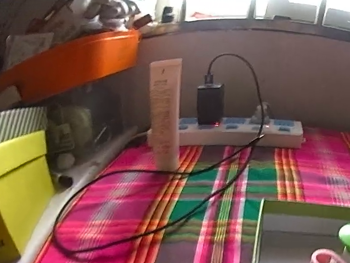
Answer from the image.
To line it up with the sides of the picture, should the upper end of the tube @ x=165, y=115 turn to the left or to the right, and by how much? turn it left by 2 degrees
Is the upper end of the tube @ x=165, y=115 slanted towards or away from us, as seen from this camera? towards
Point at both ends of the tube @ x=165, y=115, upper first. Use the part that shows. x=169, y=59 and x=165, y=172
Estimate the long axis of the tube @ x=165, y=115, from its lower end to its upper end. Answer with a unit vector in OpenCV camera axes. (-0.03, -0.98, -0.22)
